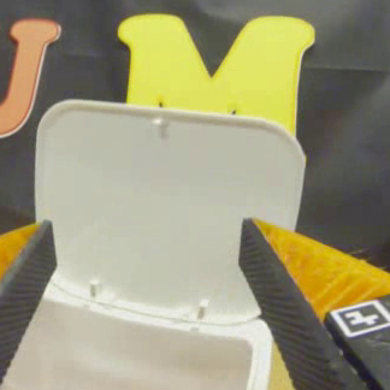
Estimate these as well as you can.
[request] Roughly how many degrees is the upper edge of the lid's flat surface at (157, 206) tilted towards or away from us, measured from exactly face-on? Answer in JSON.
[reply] {"direction": "towards", "degrees": 21}
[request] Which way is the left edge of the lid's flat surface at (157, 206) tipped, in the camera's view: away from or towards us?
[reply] Away
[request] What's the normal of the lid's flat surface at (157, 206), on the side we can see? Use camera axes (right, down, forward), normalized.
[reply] [-0.21, 0.32, -0.92]
